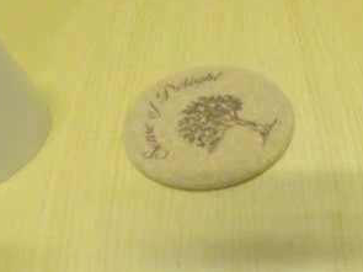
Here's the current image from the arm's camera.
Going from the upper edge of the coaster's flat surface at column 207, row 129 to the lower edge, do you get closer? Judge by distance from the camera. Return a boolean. true
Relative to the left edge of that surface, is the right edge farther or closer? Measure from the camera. closer
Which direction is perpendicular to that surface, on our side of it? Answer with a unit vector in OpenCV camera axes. x=-0.18, y=-0.63, z=-0.76
